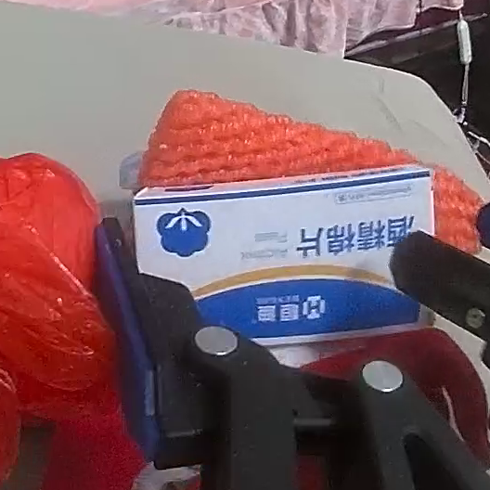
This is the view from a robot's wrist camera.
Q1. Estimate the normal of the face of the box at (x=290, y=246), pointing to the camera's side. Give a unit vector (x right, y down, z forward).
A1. x=-0.05, y=0.26, z=-0.96

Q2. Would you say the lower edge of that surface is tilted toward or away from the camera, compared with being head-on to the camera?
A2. away from the camera

